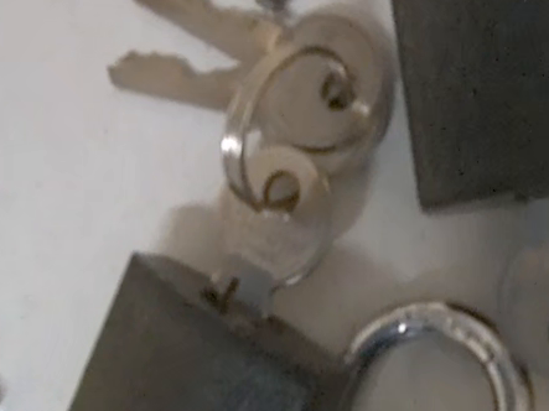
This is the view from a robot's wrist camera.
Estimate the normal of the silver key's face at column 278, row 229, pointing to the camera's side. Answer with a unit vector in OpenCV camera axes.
[-0.32, -0.25, -0.91]
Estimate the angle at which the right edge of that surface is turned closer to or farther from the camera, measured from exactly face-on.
19 degrees closer to the camera
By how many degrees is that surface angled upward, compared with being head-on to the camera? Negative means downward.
14
